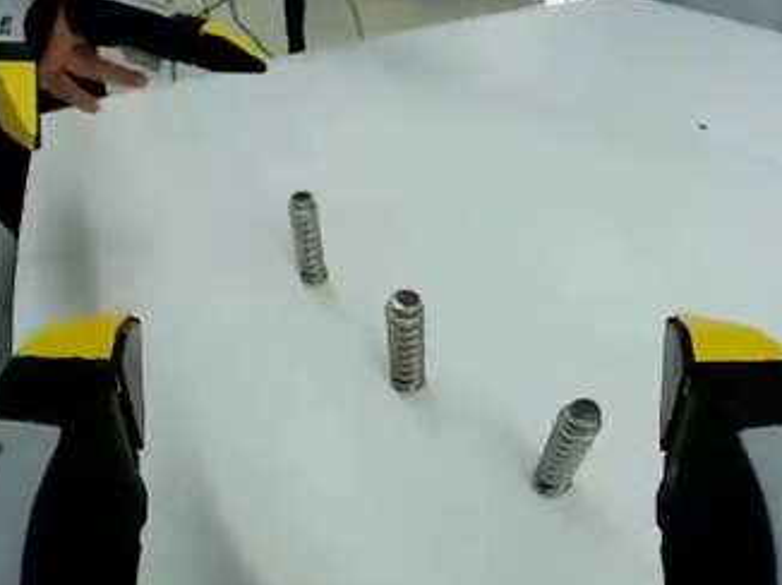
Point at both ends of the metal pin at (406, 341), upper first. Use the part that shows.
(403, 291) and (408, 391)
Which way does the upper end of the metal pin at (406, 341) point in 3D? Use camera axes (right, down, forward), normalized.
x=-0.05, y=-0.76, z=-0.65
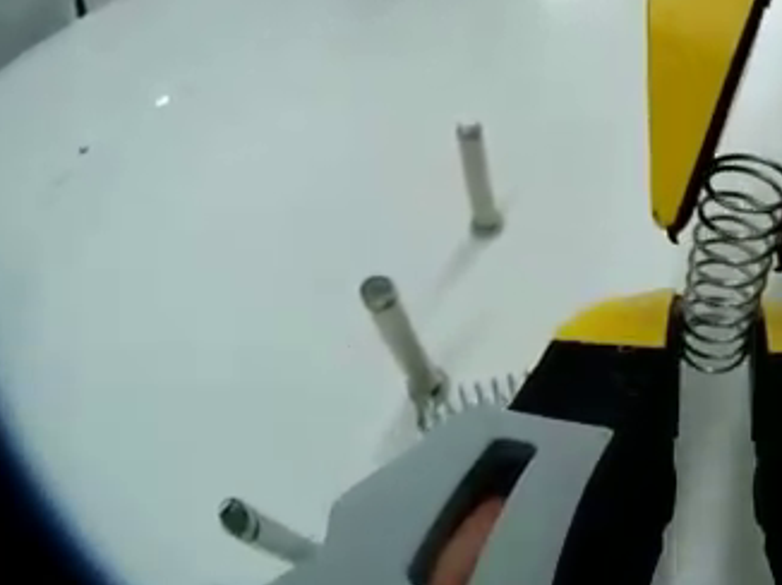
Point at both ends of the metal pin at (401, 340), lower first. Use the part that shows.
(436, 400) and (371, 277)
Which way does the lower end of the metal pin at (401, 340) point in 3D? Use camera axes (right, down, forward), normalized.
x=0.26, y=0.64, z=0.72
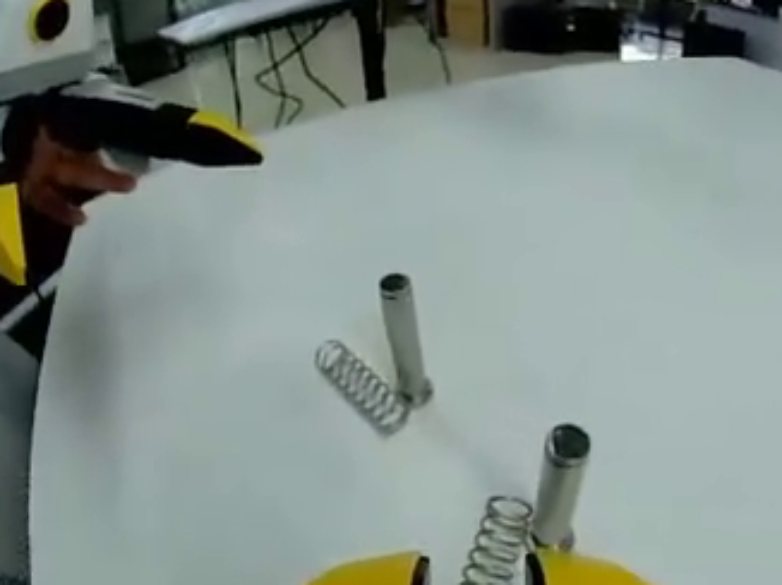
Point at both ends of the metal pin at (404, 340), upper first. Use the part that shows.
(392, 274) and (417, 406)
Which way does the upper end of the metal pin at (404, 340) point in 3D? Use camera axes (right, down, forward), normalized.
x=-0.15, y=-0.80, z=-0.58
